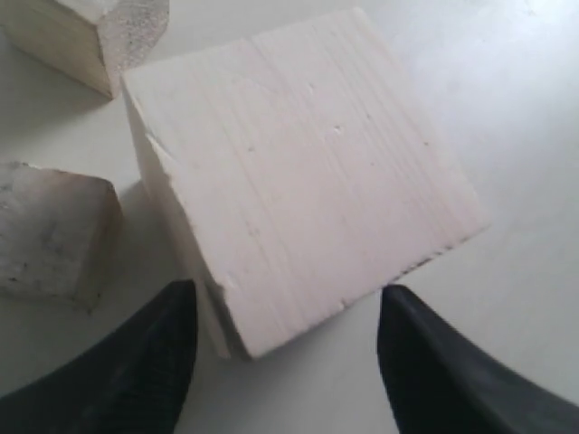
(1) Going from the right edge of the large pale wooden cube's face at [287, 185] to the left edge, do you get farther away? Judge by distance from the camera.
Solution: No.
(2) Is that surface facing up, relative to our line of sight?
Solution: Yes.
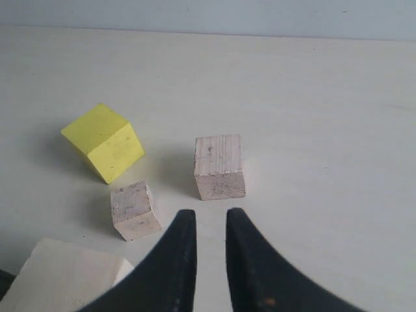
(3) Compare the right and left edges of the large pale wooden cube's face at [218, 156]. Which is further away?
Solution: Left.
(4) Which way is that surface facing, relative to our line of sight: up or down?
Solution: Up.
